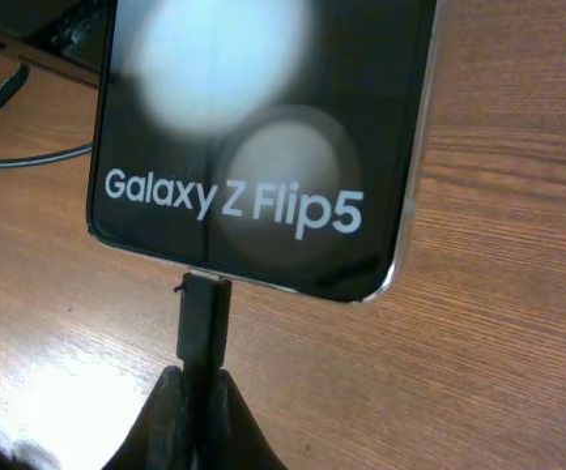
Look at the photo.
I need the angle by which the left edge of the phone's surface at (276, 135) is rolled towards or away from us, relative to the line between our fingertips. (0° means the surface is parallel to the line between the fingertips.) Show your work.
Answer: Normal (right, down, forward): x=-0.28, y=-0.03, z=-0.96
Line between the fingertips: x=0.98, y=0.01, z=0.18
Result: 27 deg away
